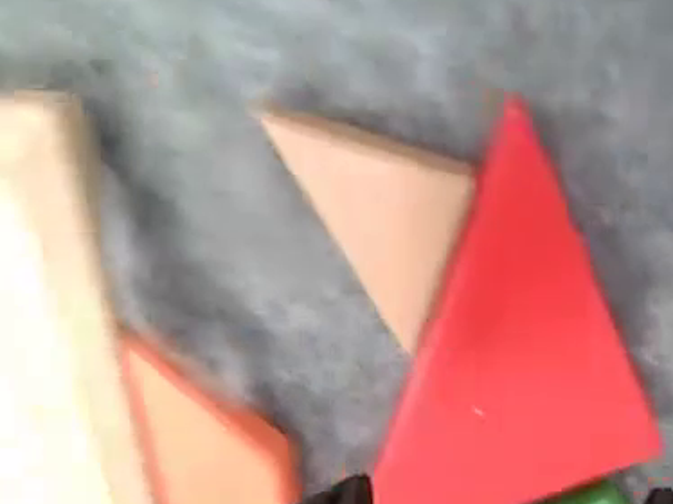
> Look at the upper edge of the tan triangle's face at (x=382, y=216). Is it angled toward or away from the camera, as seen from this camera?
Toward
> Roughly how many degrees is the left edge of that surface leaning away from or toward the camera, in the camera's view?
Away by 8°
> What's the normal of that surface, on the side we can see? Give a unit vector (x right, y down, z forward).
[-0.18, 0.34, -0.92]
